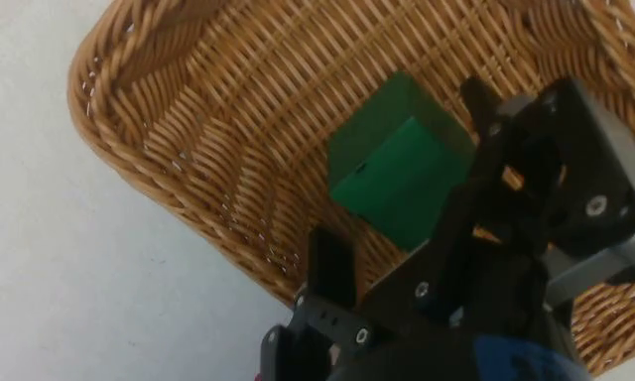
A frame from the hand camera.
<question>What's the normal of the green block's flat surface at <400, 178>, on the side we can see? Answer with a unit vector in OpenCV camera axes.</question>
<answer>[-0.05, 0.57, -0.82]</answer>
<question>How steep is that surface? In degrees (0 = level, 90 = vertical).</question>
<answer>5 deg</answer>
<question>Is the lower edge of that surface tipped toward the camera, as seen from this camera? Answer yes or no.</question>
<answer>no</answer>
